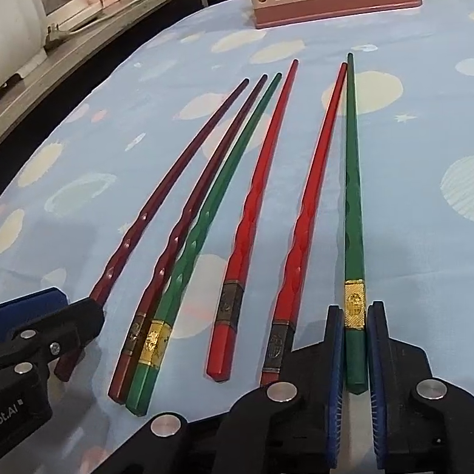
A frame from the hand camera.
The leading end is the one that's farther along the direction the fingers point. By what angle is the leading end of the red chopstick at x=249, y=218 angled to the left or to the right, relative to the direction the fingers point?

0°

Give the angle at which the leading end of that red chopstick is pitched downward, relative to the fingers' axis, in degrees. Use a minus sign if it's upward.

-34

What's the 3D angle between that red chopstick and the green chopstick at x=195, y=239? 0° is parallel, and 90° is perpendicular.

6°

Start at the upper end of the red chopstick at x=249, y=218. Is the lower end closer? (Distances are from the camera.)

yep

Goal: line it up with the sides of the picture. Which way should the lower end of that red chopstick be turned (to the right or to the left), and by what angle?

turn it right by 14°

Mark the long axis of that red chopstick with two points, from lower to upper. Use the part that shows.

x=216, y=381 and x=296, y=59

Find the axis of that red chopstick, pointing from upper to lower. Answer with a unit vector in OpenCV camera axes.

(-0.20, 0.78, -0.60)

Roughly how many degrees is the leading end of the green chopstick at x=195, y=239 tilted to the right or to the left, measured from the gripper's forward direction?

right by 7°

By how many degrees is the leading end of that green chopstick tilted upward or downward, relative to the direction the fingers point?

up by 36°

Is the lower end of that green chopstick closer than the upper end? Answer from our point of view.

yep

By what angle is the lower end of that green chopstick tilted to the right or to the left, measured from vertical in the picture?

left by 23°

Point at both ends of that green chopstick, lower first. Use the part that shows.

x=134, y=413 and x=280, y=73

